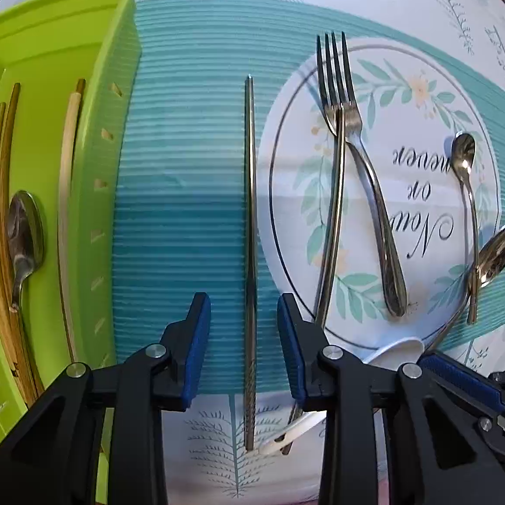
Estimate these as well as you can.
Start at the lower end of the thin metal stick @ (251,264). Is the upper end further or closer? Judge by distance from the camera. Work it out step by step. Ends: upper (248,75); lower (249,451)
Axis, lower to upper (right, down, forward): x=0.00, y=-0.98, z=-0.19
Result: Closer.
